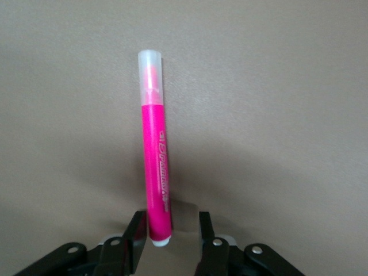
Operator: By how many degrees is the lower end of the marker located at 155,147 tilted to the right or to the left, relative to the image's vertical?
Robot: To the right by 4 deg.
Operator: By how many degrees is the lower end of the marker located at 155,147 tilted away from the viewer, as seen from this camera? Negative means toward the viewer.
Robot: 8
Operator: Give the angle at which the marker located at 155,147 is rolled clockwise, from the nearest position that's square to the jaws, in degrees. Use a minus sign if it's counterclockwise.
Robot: -2
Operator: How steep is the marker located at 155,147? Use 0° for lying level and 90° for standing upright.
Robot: 1 deg.
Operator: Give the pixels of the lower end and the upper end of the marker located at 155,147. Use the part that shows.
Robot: 162,246 and 148,50
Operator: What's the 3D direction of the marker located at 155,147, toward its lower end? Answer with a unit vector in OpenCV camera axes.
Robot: x=0.06, y=0.99, z=0.09
